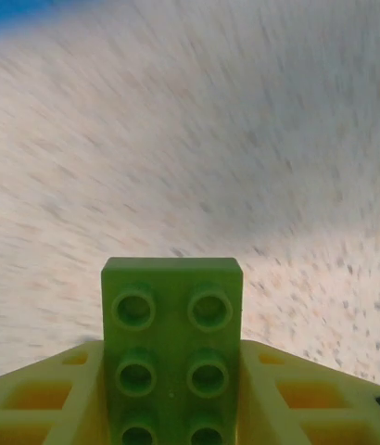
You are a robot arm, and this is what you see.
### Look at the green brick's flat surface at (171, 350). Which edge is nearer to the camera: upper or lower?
The upper edge

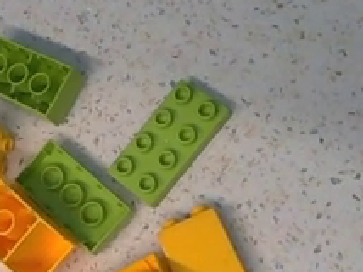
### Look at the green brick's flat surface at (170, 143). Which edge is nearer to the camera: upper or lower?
The lower edge

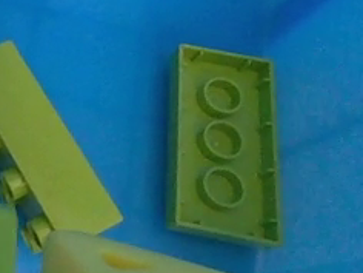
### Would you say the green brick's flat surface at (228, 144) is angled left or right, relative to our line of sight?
Right

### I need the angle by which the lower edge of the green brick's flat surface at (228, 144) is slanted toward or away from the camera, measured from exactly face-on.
19° toward the camera

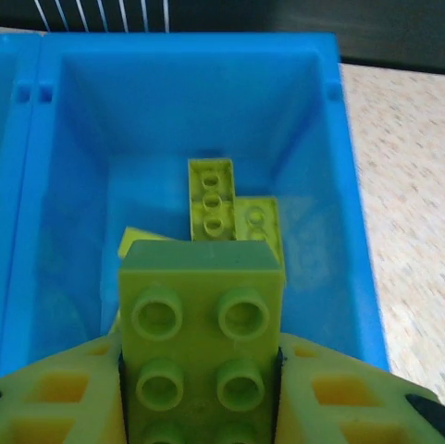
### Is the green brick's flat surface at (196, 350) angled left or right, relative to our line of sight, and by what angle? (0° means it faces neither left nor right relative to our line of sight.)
1° right

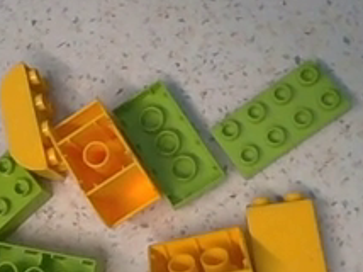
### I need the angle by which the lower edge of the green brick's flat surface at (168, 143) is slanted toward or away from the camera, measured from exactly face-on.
14° toward the camera

